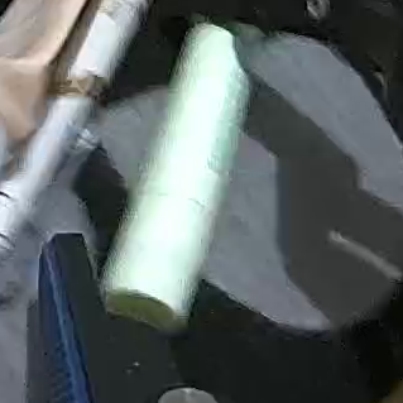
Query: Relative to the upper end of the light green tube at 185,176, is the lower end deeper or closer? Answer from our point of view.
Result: Closer.
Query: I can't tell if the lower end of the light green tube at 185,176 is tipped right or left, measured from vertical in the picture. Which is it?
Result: Left.
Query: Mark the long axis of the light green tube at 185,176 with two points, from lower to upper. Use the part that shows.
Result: 137,322 and 226,28
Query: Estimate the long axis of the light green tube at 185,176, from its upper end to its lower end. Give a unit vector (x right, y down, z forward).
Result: [-0.20, 0.74, -0.64]
